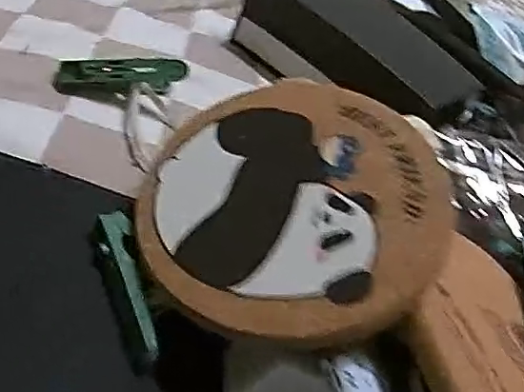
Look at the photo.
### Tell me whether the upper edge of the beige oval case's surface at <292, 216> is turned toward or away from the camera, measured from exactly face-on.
Away.

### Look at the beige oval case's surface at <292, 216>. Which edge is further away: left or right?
Left.

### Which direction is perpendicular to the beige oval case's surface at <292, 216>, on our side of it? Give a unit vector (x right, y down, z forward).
x=-0.18, y=-0.63, z=-0.76

